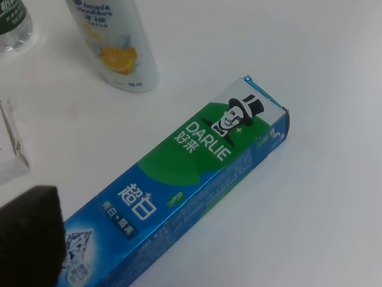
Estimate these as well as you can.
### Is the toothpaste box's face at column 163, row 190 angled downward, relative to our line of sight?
no

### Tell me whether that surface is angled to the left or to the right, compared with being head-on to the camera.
to the left

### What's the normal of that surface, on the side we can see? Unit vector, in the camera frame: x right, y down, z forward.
(-0.13, -0.51, -0.85)

